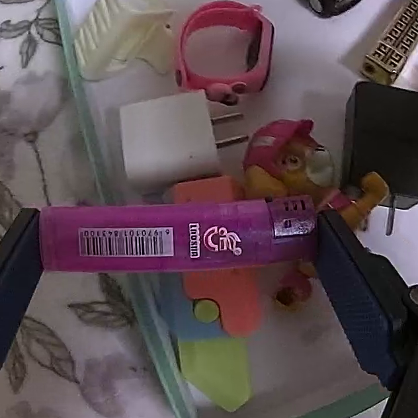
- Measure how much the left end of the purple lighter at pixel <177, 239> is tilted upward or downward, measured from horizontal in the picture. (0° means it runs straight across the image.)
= 2° down.
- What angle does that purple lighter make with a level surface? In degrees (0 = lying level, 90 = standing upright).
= 9°.
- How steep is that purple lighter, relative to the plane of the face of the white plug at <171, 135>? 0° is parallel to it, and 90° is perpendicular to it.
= 9°.
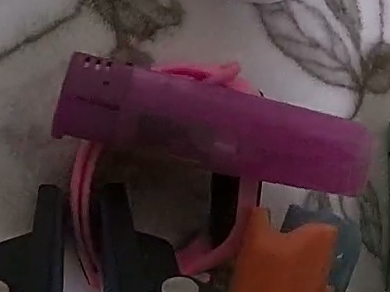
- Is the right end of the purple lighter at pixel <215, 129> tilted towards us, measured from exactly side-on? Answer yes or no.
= No.
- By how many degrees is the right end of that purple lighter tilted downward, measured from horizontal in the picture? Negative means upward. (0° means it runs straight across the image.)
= 13
